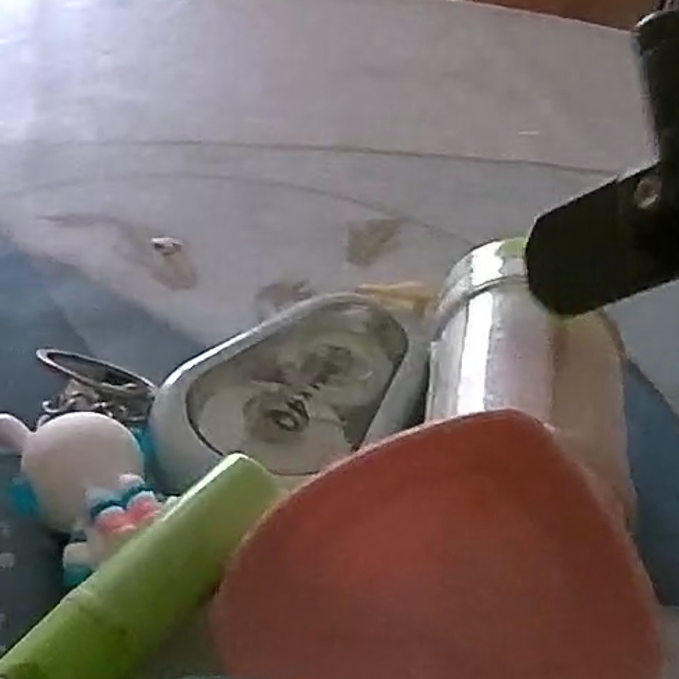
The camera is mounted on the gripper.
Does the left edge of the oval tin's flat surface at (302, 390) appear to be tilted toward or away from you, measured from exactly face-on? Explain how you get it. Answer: Normal (right, down, forward): [0.22, -0.76, -0.61]
Result: toward me
